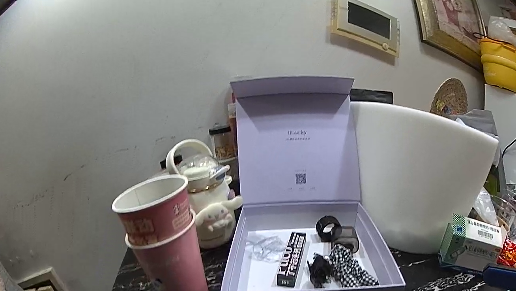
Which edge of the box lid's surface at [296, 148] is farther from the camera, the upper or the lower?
the upper edge

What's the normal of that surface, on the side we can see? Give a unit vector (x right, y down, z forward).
x=-0.11, y=-0.26, z=-0.96

